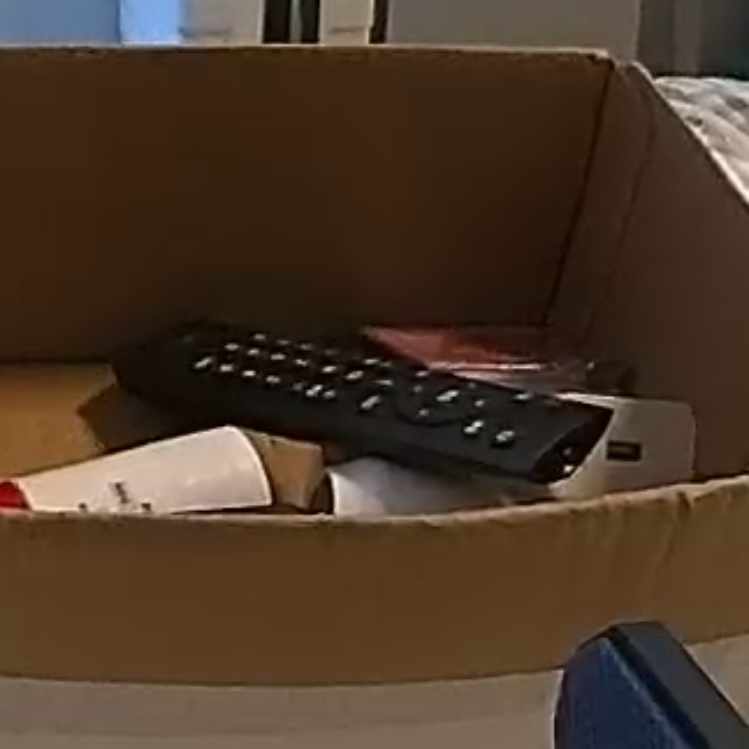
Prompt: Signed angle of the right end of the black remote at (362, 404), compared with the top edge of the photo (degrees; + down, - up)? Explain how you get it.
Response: Ends: right (605, 450); left (118, 355)
Result: 11

